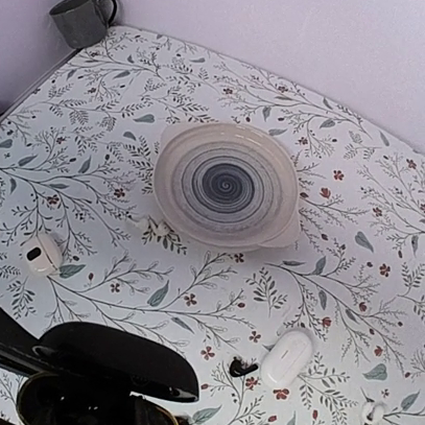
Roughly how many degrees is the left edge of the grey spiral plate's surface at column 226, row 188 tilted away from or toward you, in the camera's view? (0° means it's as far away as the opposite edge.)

7° toward me

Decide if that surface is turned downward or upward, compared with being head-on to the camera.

Upward

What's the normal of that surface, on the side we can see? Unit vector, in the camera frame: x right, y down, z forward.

(0.08, -0.47, -0.88)

